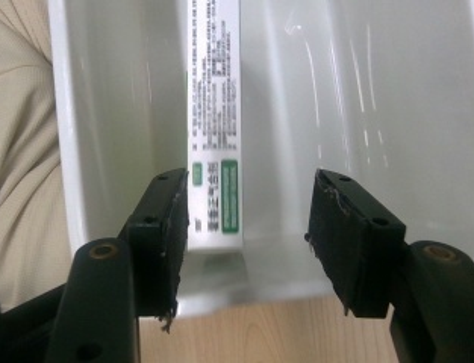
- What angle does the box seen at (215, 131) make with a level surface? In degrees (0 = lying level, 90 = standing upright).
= 1°
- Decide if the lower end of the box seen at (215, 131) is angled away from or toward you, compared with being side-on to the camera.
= toward
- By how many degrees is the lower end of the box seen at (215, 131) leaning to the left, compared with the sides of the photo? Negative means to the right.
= -2
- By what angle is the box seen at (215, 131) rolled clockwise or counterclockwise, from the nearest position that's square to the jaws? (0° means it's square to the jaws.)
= CCW by 2°
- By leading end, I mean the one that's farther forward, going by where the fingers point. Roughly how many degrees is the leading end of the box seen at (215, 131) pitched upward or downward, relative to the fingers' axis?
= up by 68°
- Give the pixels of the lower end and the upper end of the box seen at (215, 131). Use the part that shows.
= (218, 250) and (211, 0)
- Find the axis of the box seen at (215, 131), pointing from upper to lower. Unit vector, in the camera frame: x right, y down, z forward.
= x=0.03, y=1.00, z=-0.08
